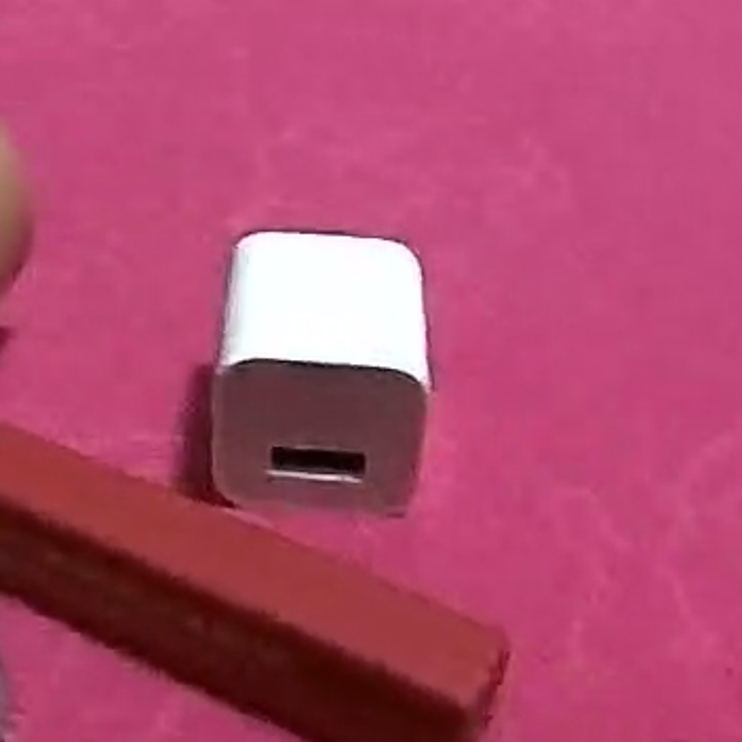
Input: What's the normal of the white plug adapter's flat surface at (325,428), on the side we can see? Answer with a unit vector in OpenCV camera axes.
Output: [0.01, 0.61, -0.80]
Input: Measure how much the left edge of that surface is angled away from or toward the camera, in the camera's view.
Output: away from the camera by 2 degrees
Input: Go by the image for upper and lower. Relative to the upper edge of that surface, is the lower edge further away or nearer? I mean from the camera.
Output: further away
